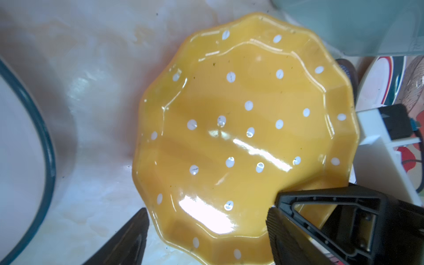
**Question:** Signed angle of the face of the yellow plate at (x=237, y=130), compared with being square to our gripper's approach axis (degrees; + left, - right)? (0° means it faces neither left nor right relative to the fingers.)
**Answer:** -11

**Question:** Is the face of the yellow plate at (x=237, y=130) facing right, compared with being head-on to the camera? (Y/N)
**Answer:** Y

